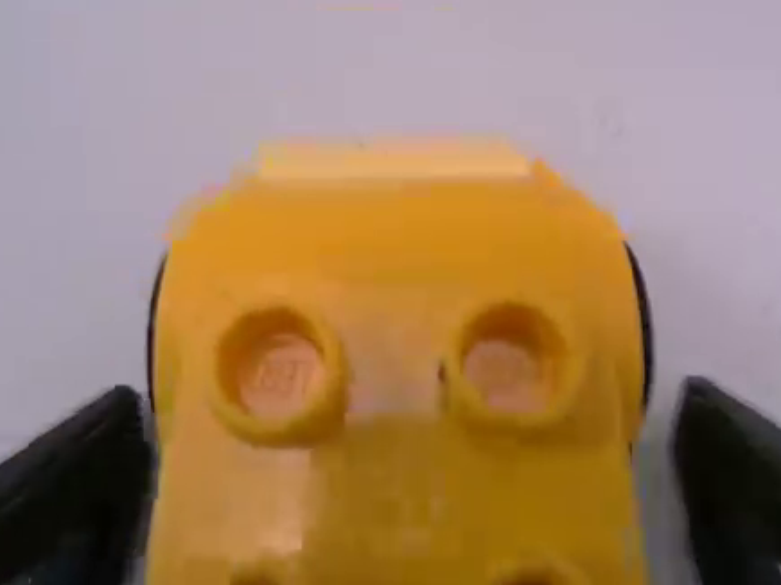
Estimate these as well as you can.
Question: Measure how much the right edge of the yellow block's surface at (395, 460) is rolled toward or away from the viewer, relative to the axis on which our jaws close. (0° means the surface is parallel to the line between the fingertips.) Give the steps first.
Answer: Normal (right, down, forward): [0.06, -0.28, -0.96]
Line between the fingertips: [1.00, -0.01, -0.03]
Result: 5° away from the viewer

